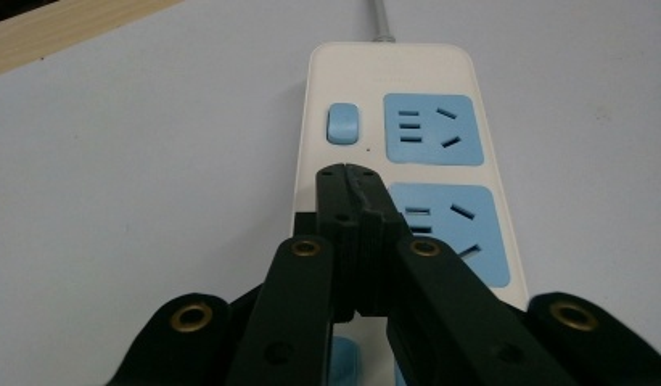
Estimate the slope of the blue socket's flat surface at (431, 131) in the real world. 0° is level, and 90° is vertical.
0°

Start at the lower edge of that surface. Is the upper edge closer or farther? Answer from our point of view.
farther

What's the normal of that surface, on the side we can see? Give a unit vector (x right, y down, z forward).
x=-0.01, y=-0.51, z=-0.86

